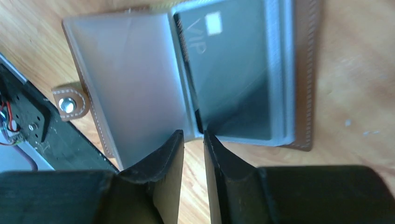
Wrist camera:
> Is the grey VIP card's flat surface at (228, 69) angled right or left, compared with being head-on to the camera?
Left
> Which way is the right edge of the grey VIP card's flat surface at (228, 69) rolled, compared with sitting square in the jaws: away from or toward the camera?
Toward
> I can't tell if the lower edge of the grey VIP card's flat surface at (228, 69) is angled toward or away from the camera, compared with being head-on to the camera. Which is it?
Away
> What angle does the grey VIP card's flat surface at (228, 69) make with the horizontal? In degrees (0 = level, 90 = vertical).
4°
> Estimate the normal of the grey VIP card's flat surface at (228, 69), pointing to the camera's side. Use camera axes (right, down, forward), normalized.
(-0.45, 0.43, -0.78)
